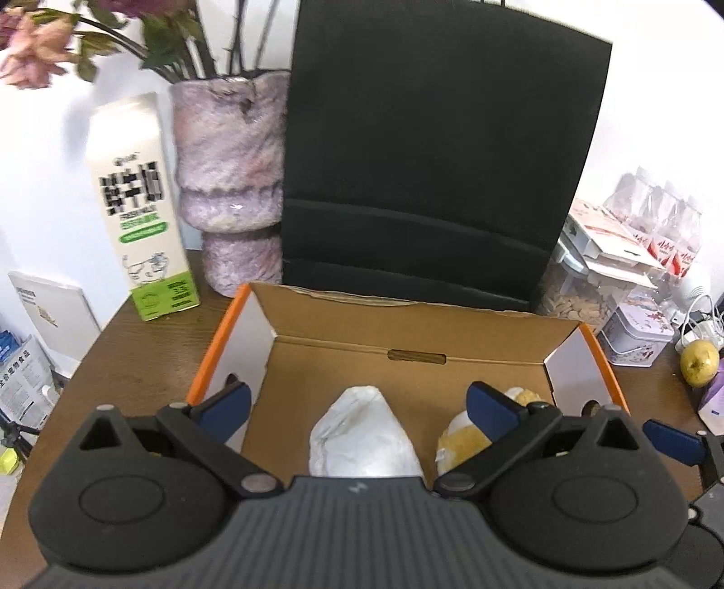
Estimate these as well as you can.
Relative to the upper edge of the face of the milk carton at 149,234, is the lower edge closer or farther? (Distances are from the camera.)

farther

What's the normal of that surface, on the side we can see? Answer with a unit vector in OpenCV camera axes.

[0.49, 0.58, -0.65]

